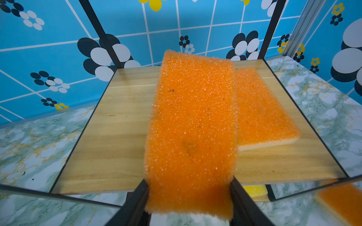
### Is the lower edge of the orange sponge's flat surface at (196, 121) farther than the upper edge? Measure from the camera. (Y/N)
N

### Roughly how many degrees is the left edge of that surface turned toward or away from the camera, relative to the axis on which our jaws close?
Toward by 2 deg.

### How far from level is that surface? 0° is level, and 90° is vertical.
14 deg.

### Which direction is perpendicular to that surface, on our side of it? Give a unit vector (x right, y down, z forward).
(-0.02, -0.42, -0.91)

